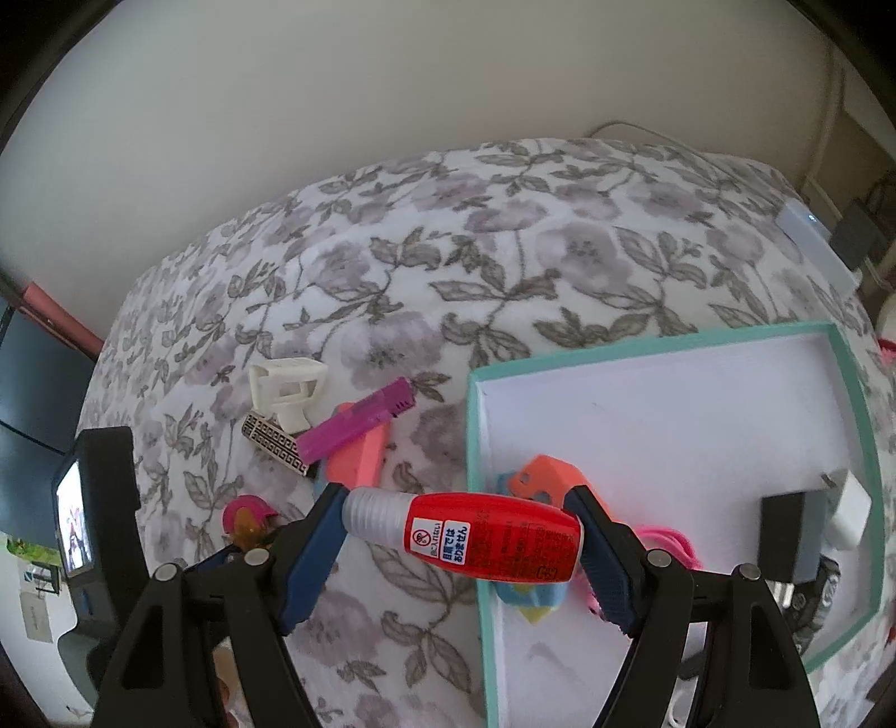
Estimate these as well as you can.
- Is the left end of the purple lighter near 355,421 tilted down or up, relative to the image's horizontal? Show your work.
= Ends: left 298,454; right 413,388
Result: down
